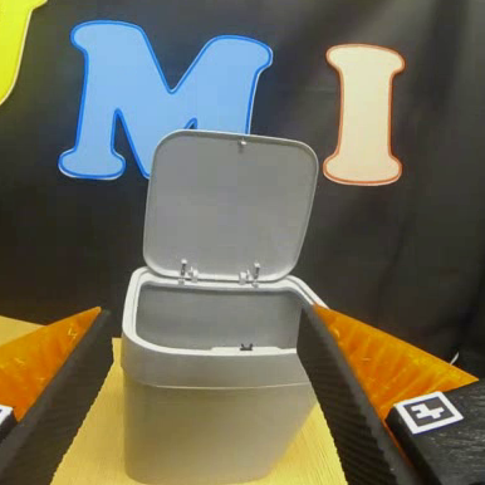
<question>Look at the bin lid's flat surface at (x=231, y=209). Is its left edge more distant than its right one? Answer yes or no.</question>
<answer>no</answer>
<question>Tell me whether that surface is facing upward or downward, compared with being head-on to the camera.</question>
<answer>down</answer>
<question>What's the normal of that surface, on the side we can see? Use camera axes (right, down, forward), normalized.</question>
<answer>(0.22, 0.46, -0.86)</answer>
